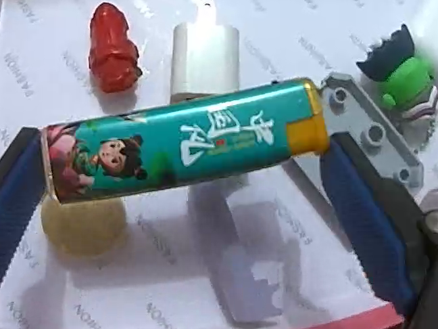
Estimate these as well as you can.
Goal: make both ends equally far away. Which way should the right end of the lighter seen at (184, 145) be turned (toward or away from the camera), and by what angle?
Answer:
turn it 3 degrees toward the camera
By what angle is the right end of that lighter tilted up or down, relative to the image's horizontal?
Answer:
12 degrees up
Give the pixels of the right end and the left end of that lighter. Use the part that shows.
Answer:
(323, 110) and (43, 170)
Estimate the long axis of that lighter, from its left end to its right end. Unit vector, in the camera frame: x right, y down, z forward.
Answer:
(0.97, -0.23, 0.11)
